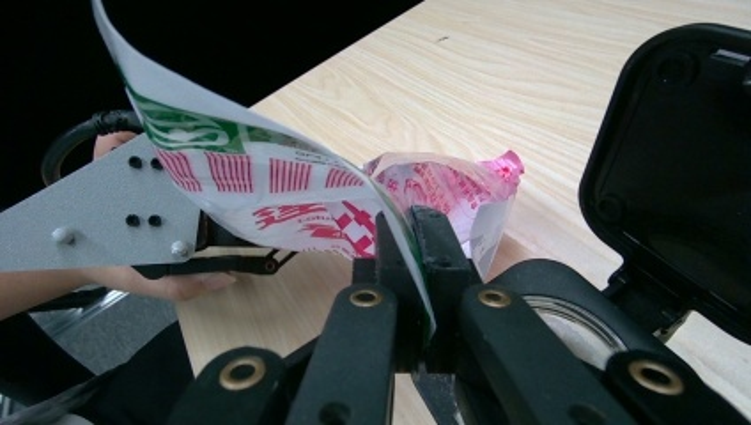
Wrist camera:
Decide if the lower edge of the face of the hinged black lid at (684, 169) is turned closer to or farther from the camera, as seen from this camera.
farther
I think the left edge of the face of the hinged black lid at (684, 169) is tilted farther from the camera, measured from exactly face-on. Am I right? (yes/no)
yes
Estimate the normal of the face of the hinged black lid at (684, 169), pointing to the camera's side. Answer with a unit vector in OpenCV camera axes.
[-0.88, 0.37, -0.29]
